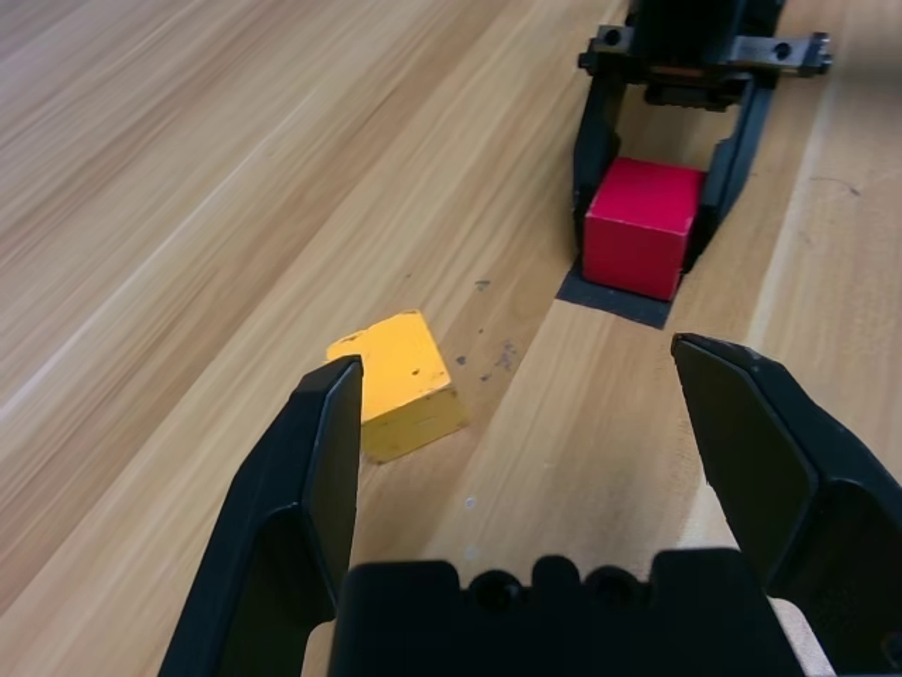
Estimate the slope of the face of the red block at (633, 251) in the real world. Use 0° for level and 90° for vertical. 88 degrees
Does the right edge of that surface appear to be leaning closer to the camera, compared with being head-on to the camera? yes
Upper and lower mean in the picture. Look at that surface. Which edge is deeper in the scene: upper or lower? lower
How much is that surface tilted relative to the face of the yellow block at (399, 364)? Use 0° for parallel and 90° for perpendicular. 88 degrees
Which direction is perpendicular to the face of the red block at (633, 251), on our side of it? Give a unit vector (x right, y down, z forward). [-0.45, 0.76, -0.46]
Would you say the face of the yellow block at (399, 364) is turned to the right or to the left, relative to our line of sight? left
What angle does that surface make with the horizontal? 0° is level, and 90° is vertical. 1 degree
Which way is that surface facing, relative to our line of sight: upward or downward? up
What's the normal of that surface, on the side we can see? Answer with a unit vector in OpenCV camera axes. [-0.14, -0.54, -0.83]
